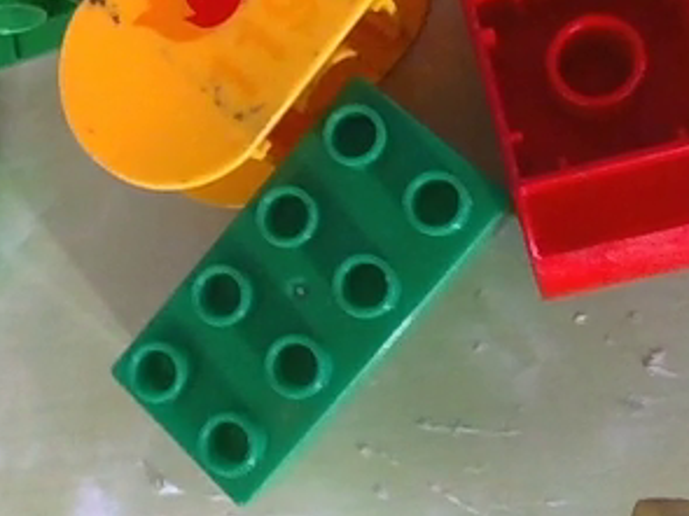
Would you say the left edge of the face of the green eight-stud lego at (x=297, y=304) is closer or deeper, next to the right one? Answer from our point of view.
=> deeper
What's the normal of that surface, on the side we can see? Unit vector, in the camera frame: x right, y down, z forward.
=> (-0.21, -0.03, -0.98)
